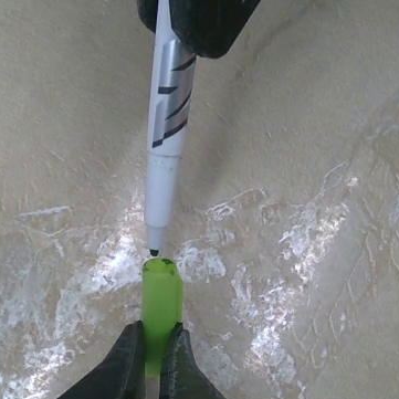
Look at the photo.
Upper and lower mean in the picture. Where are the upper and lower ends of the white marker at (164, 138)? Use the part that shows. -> (177, 1) and (154, 255)
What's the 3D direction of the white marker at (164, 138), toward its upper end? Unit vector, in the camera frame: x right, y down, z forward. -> [0.13, -0.91, -0.40]
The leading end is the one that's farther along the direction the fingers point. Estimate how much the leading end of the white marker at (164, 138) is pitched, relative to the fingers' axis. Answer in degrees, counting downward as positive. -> -75
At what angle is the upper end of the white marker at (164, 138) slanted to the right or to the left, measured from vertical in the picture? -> to the right by 5°
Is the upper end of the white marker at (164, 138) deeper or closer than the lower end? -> closer
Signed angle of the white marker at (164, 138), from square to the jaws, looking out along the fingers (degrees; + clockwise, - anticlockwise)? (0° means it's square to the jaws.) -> 6
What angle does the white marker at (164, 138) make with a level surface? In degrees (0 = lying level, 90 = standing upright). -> 36°
